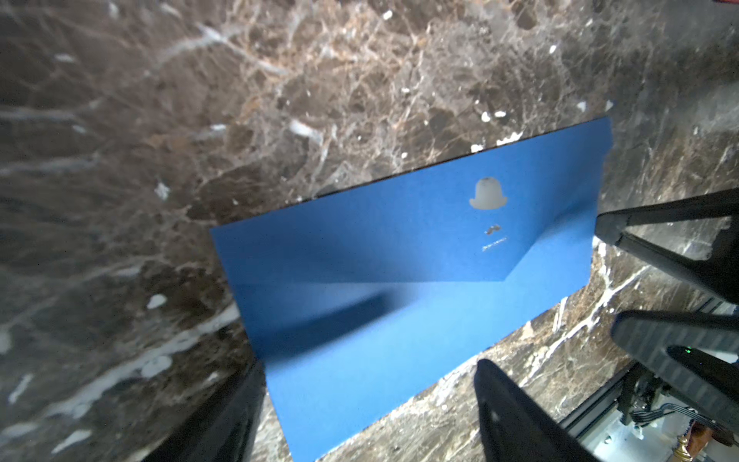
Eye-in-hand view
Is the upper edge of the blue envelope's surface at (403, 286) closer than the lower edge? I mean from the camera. Yes.
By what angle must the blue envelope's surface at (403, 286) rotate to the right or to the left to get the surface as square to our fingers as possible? Turn it left by 26 degrees.
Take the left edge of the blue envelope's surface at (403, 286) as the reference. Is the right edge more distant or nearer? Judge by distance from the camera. More distant.
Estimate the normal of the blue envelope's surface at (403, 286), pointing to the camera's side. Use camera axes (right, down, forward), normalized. [0.45, 0.27, -0.85]
